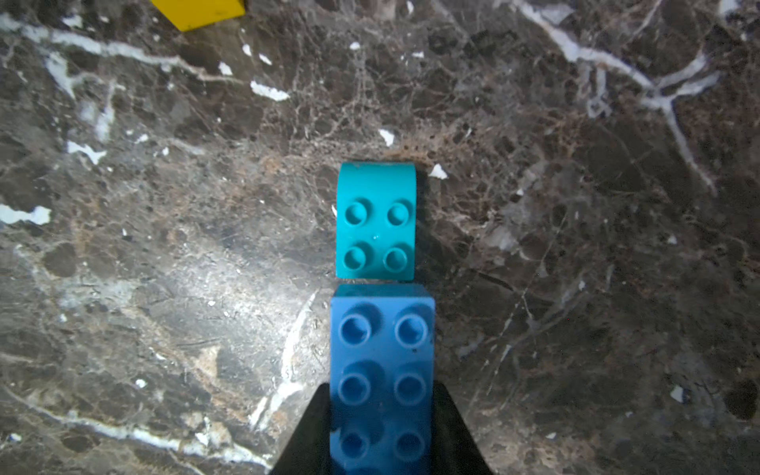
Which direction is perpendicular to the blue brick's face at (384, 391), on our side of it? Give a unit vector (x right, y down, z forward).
x=0.03, y=0.01, z=-1.00

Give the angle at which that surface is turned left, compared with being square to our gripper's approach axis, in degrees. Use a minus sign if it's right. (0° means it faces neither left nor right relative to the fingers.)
-1

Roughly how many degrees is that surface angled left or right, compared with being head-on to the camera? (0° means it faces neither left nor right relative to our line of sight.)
3 degrees right.

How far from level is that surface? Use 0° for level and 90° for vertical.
2 degrees.

